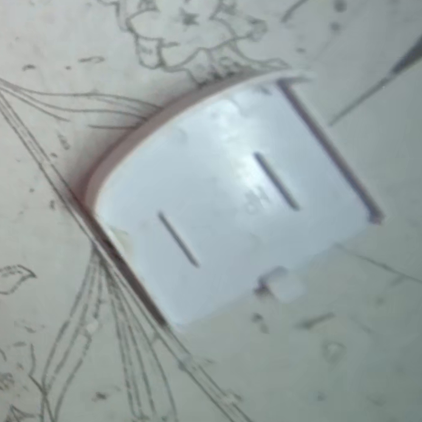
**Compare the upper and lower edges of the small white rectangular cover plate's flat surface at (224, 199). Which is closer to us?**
Upper

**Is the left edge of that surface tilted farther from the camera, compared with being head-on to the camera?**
Nope

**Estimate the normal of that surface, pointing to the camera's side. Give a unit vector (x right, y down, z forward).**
(0.49, 0.32, -0.81)

